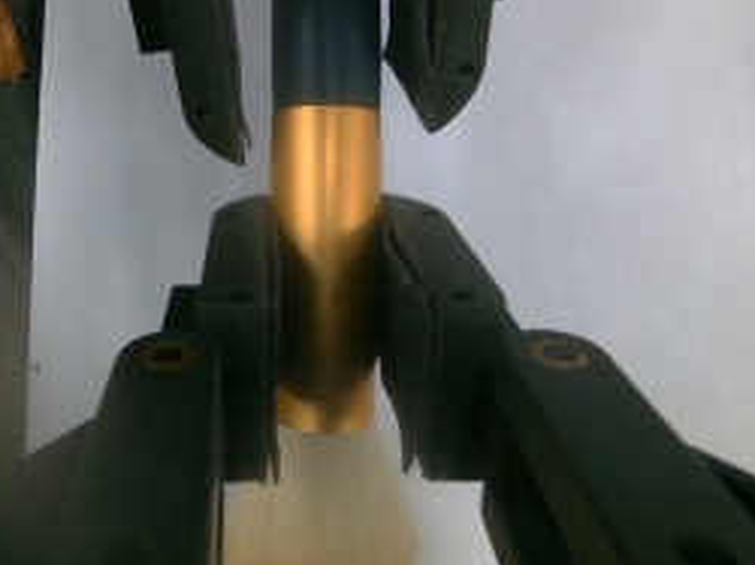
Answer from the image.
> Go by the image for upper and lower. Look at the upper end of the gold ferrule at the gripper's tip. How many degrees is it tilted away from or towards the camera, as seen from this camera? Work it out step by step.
Ends: upper [327, 106]; lower [329, 431]
Axis, lower to upper (right, down, forward): x=0.00, y=-1.00, z=-0.06
Result: Towards the camera by 2 degrees.
